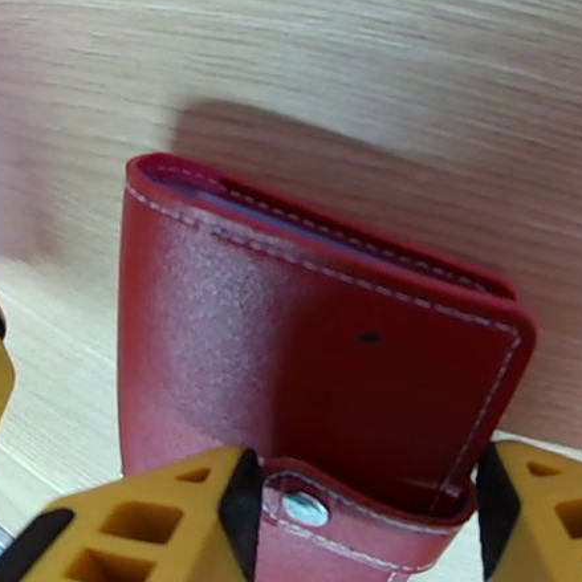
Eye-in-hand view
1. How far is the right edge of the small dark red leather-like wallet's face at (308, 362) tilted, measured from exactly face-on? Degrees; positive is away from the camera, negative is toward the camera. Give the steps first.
Normal (right, down, forward): (-0.38, 0.38, -0.84)
Result: -24
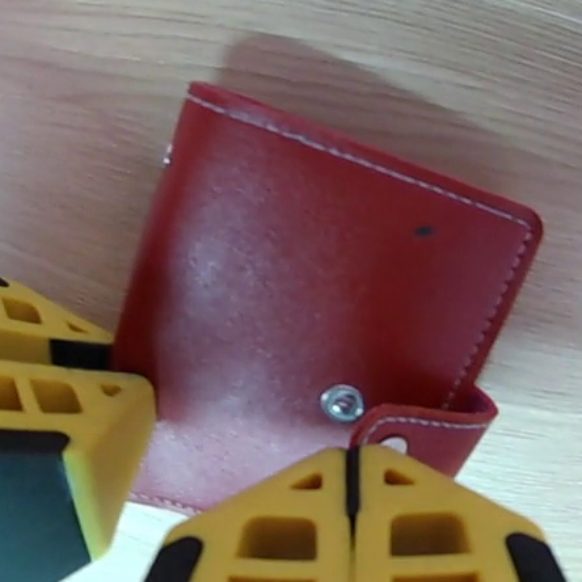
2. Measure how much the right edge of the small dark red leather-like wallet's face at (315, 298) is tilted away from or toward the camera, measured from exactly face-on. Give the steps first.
Normal (right, down, forward): (-0.15, 0.30, -0.94)
Result: 6° toward the camera.
